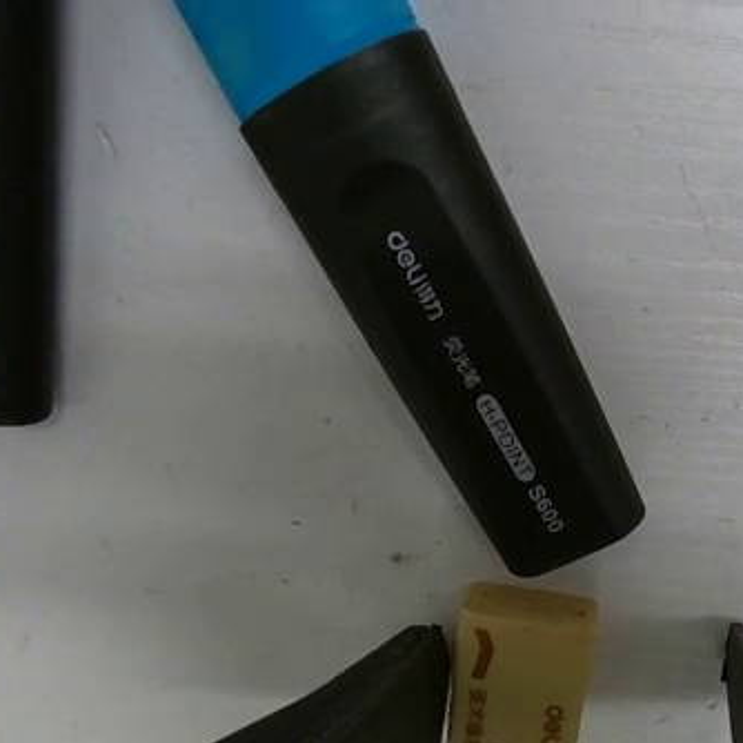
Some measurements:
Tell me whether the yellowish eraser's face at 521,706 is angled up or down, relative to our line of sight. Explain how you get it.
Normal (right, down, forward): x=-0.27, y=0.15, z=-0.95
Result: Down

